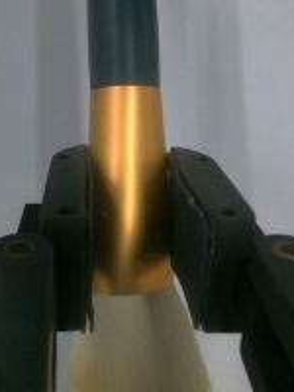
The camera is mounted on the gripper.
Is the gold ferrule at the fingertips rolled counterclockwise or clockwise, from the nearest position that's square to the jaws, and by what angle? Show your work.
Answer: Ends: upper (122, 85); lower (136, 293)
Axis, lower to upper (right, down, forward): (-0.06, -0.99, -0.08)
Fingers: (-0.12, -0.39, 0.91)
Result: Counterclockwise by 4 deg
